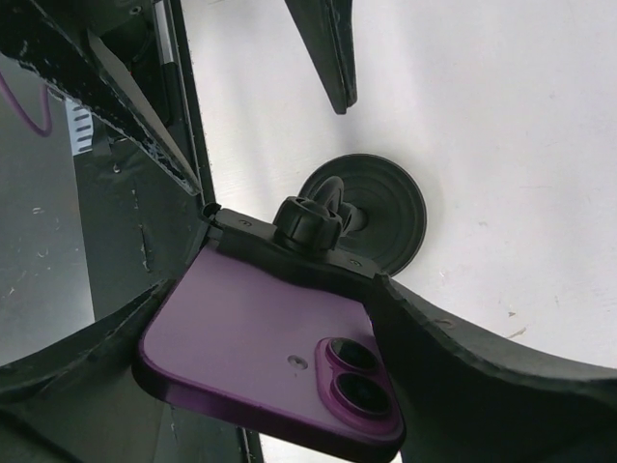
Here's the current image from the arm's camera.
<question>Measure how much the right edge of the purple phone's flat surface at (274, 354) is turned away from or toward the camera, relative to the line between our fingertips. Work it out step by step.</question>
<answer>Normal (right, down, forward): [0.30, -0.92, -0.25]
Line between the fingertips: [1.00, 0.00, 0.07]
Result: Away from the camera by 17°</answer>
